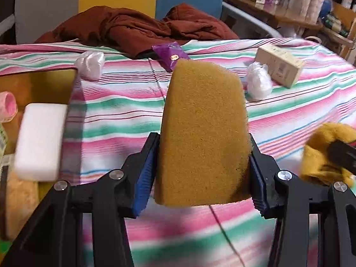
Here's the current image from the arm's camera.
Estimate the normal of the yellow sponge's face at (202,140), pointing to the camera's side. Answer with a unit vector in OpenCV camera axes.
[0.14, -0.25, -0.96]
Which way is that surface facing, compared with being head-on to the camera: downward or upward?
Up.
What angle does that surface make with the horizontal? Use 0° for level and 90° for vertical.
28°.
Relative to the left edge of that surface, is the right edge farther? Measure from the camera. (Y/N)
Y
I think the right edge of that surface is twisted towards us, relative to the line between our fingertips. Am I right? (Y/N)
N
